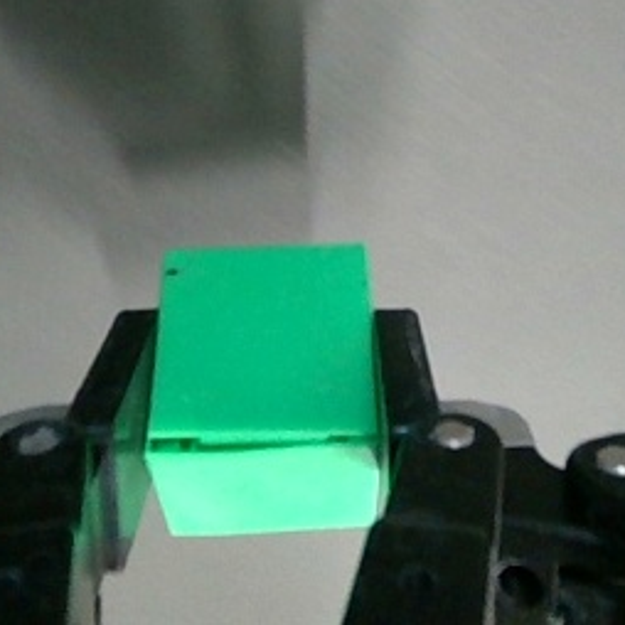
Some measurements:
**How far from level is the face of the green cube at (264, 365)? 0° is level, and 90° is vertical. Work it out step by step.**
Normal (right, down, forward): (-0.03, -0.55, -0.84)
Up: (0.11, 0.86, -0.49)
Result: 86°

